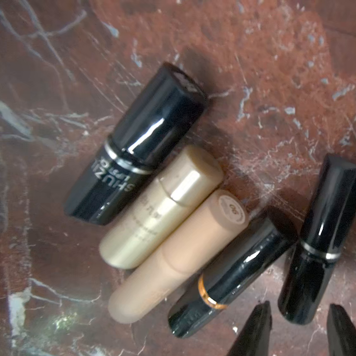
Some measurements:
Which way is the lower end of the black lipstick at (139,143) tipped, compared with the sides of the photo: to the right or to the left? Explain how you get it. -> Ends: lower (81,220); upper (189,76)
Result: left
